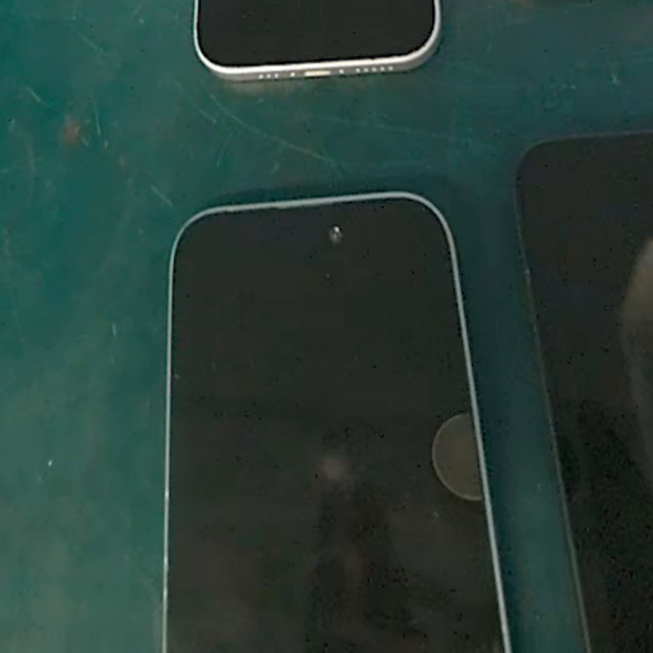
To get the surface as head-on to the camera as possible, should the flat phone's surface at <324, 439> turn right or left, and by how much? Turn it right by 10 degrees
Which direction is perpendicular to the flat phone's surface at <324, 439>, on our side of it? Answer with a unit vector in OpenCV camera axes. x=-0.17, y=-0.10, z=-0.98
